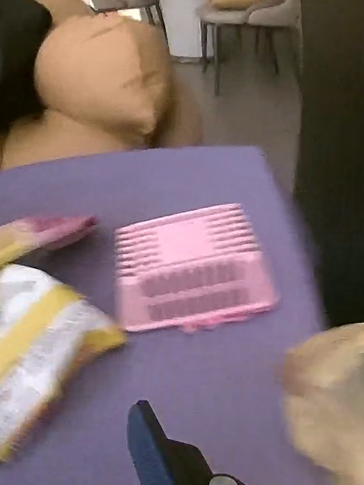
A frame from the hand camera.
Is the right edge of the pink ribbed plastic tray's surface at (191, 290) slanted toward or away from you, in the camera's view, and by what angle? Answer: Away by 8 degrees
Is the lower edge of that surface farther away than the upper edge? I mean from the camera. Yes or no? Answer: Yes
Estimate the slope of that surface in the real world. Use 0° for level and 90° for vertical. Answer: 75 degrees
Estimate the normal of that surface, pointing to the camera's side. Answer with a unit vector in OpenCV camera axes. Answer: x=0.11, y=0.42, z=-0.90
